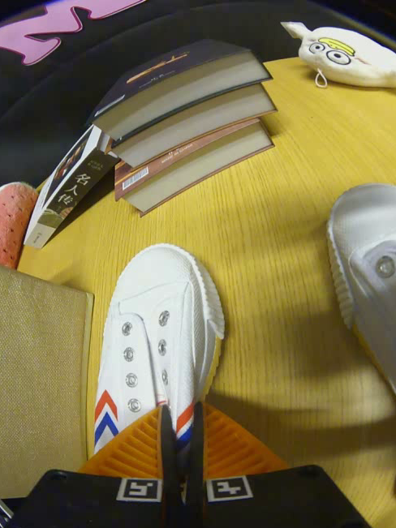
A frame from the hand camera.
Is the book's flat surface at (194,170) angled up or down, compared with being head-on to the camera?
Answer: down
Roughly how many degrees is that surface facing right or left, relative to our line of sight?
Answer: 10° right
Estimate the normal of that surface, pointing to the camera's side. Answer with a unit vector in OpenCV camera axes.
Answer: (0.16, 0.79, -0.59)
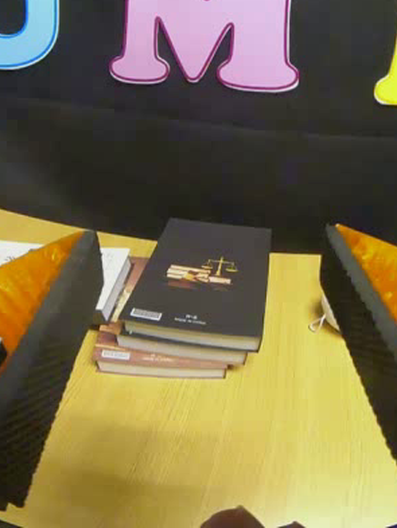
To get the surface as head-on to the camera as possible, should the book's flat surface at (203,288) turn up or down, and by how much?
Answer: turn it 47° down
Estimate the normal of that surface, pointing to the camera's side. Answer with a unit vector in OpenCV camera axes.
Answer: (0.04, -0.77, -0.64)
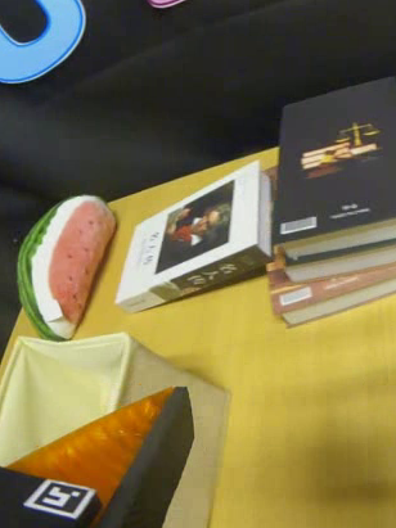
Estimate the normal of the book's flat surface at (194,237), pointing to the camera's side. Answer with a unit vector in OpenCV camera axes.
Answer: (-0.67, -0.49, -0.55)
